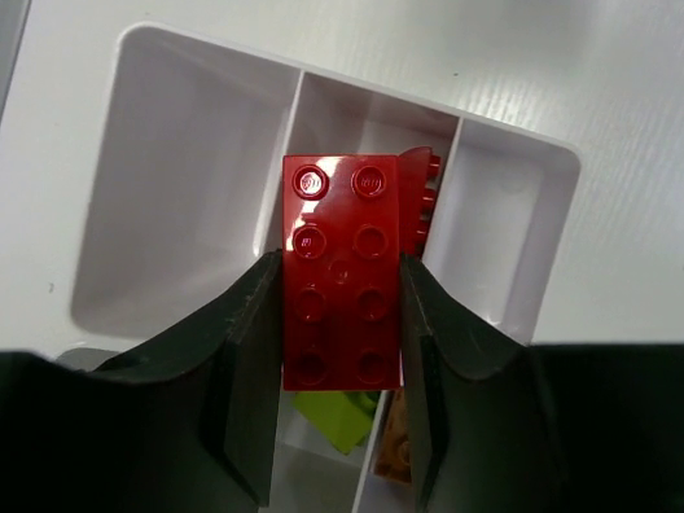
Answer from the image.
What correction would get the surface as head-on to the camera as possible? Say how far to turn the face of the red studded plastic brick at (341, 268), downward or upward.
Turn it 2° up

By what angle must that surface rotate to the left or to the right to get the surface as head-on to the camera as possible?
Turn it 1° right

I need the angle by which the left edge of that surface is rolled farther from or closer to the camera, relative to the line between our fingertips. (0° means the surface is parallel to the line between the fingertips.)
1° closer

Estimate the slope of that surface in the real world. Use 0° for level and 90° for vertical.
14°

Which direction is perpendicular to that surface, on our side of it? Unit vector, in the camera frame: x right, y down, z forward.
x=-0.02, y=0.01, z=-1.00

